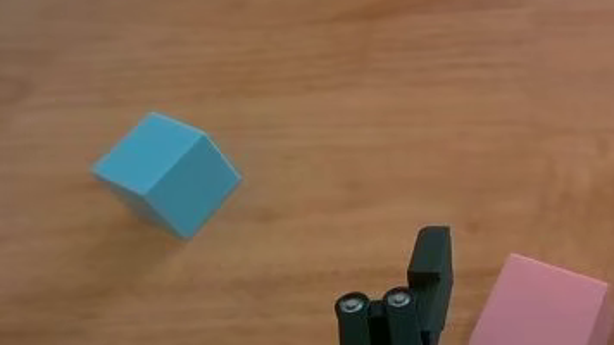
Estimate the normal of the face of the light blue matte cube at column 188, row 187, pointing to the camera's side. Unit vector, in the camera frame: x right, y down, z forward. (0.71, 0.31, -0.63)
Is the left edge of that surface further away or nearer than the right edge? nearer
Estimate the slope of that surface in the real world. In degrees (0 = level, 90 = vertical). 90 degrees
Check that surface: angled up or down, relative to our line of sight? down
